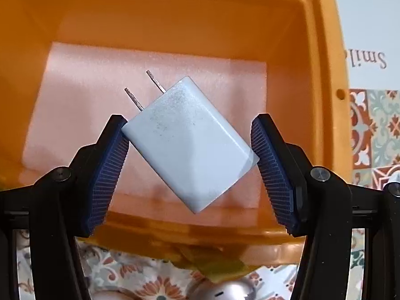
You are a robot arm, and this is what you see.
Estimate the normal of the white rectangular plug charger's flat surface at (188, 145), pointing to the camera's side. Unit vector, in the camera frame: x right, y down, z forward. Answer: x=-0.01, y=-0.04, z=-1.00
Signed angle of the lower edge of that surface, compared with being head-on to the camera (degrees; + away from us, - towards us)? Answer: -3
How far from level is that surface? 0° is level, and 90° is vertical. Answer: 4 degrees.
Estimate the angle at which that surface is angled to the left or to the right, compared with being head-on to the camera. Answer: 3 degrees to the left.
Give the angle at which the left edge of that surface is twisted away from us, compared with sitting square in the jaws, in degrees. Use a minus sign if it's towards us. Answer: 3
